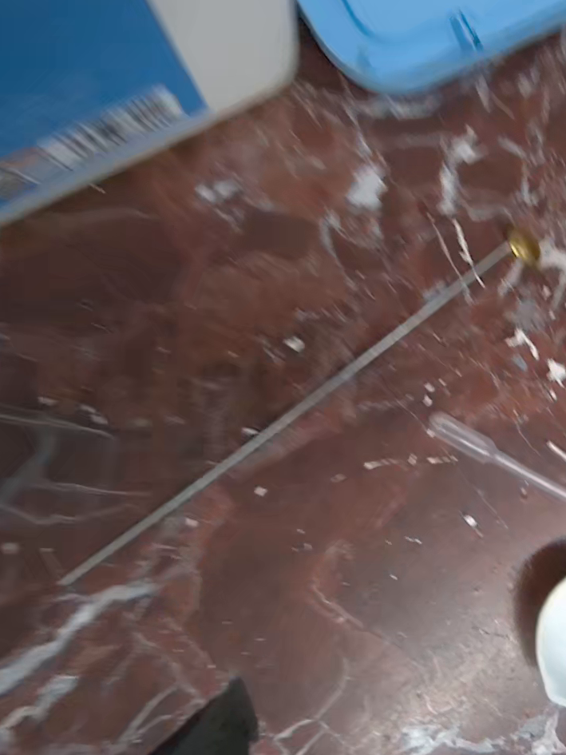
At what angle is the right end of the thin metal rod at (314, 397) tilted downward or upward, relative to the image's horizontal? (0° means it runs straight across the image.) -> upward by 37°
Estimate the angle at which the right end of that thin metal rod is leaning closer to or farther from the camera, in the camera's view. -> closer to the camera by 4°
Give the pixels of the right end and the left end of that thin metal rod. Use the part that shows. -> (512, 247) and (64, 588)
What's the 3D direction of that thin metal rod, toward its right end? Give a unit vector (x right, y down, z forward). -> [0.80, -0.60, -0.08]
